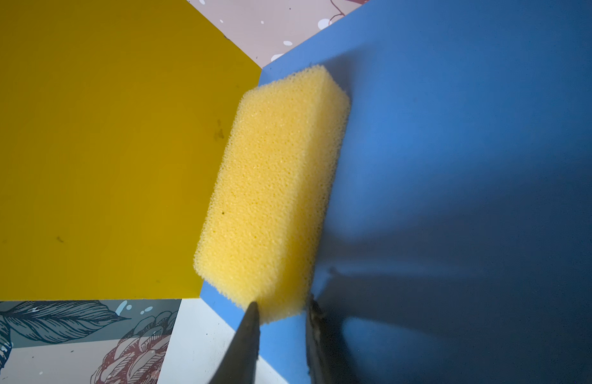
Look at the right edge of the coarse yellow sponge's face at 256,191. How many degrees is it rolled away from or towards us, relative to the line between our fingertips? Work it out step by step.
Normal (right, down, forward): (-0.57, -0.25, -0.78)
Line between the fingertips: (1.00, 0.00, 0.07)
Result: 38 degrees towards us.
